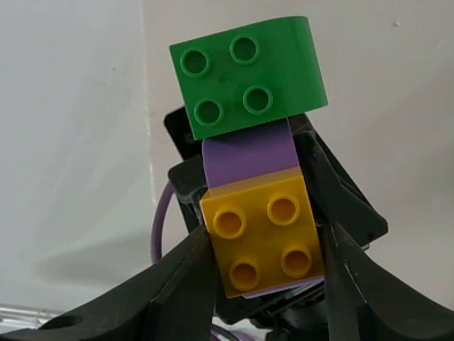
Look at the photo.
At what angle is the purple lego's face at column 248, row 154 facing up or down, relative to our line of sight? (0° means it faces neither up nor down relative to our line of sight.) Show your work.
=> Normal (right, down, forward): (-0.29, -0.32, -0.90)
Result: 21° up
